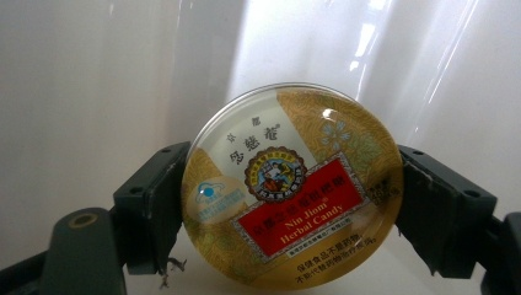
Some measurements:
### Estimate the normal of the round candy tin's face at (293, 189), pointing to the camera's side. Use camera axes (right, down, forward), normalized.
(0.05, 0.25, -0.97)

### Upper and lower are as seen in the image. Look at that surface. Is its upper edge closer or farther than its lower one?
Closer.

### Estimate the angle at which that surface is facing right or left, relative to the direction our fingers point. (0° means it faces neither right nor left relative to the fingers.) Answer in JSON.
{"direction": "right", "degrees": 3}

